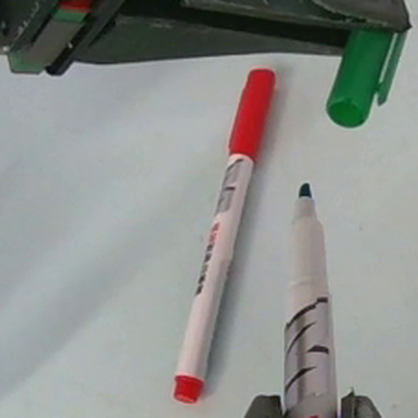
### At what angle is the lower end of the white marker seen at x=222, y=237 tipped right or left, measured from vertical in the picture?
14° left.

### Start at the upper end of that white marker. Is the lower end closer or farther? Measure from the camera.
Closer.

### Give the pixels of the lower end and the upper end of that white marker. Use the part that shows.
x=183, y=402 and x=263, y=68

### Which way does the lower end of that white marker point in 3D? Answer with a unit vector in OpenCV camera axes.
x=-0.22, y=0.85, z=-0.47

